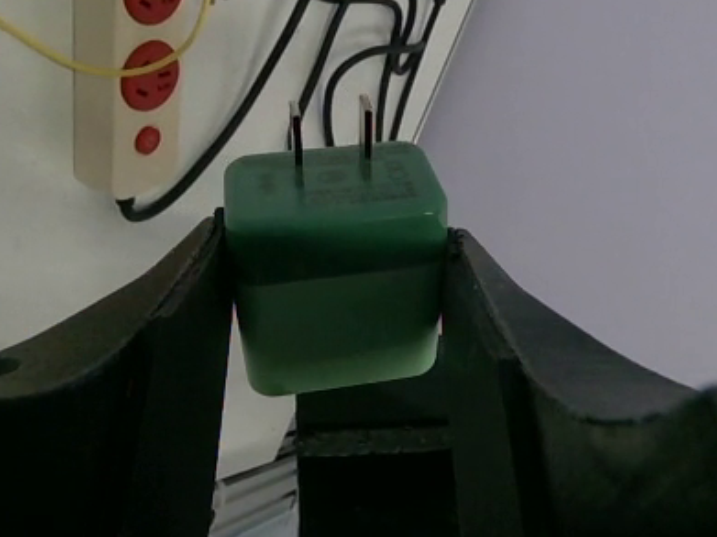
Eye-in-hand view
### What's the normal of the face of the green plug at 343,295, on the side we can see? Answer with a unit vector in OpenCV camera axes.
(0.16, 0.60, -0.78)

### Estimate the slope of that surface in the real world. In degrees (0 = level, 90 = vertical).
47°.

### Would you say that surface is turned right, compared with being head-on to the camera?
Yes.

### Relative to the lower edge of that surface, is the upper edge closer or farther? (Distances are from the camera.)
Closer.

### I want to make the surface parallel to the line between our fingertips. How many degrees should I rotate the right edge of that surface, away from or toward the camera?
Turn it 11° toward the camera.

